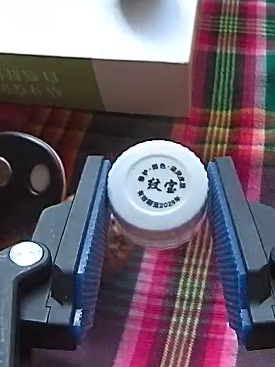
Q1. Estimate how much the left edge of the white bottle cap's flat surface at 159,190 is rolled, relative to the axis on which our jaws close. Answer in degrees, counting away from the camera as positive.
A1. 3

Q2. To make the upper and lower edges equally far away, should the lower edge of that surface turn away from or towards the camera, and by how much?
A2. turn it away from the camera by 16°

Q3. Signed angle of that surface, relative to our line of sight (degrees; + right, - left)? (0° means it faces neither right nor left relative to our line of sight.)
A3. -2

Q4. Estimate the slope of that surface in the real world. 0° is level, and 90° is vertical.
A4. 9°

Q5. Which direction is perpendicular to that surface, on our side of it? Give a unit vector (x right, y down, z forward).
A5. [-0.08, -0.30, -0.95]

